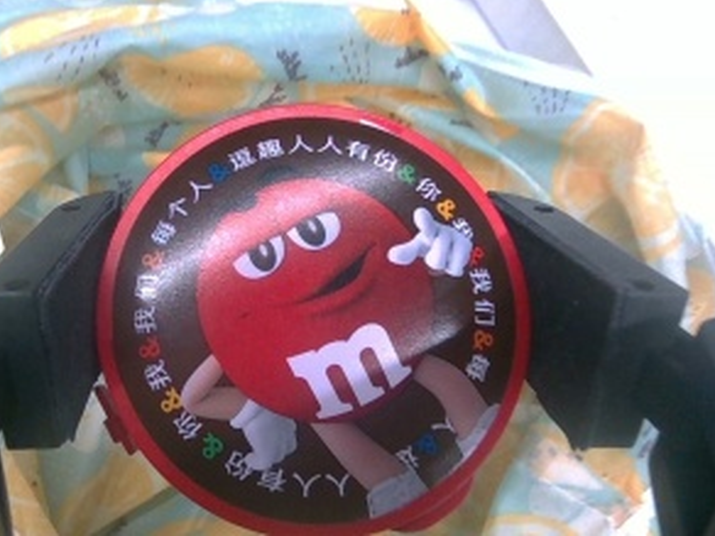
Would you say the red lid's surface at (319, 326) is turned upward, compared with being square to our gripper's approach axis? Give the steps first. Normal (right, down, forward): (0.17, -0.08, -0.98)
Fingers: (-0.16, -0.36, 0.92)
Result: Yes.
